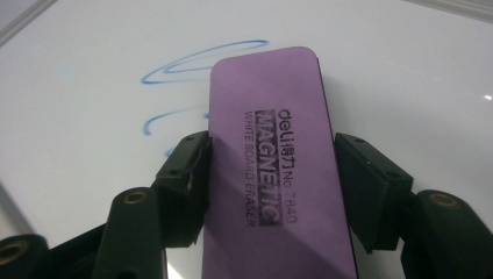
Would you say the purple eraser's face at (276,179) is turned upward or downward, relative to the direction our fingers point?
Up

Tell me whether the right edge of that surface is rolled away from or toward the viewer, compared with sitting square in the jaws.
Toward

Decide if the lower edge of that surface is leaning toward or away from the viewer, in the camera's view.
Toward

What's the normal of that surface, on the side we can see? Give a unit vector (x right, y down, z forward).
[-0.17, -0.34, -0.92]

